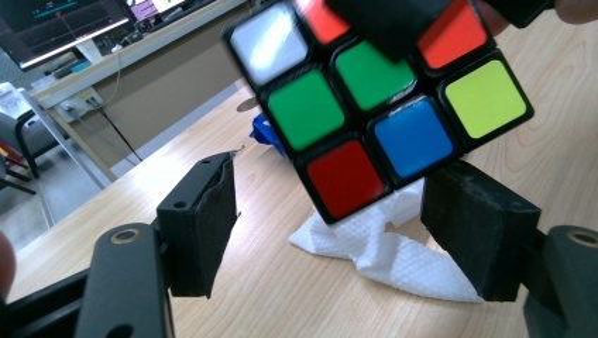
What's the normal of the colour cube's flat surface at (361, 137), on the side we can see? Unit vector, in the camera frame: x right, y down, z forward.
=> (0.00, 0.22, -0.98)
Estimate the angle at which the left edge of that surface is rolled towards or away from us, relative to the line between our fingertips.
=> 0 deg.
